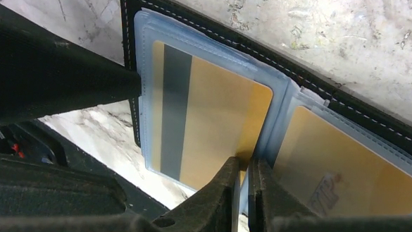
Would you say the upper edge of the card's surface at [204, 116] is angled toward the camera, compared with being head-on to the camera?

Yes.

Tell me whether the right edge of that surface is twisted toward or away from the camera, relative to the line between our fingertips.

Toward.

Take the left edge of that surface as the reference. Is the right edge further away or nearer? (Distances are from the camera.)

Nearer.

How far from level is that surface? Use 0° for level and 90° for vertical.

5 deg.

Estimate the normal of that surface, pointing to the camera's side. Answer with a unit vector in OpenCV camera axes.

(-0.54, 0.49, -0.68)

